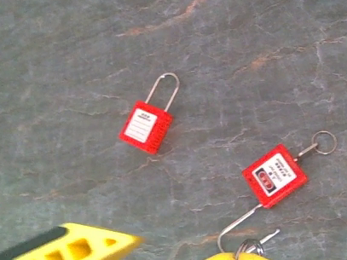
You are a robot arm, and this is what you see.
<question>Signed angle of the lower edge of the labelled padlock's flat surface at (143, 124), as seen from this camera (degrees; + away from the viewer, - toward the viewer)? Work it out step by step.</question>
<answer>Normal (right, down, forward): x=-0.45, y=-0.27, z=-0.85
Result: -20</answer>
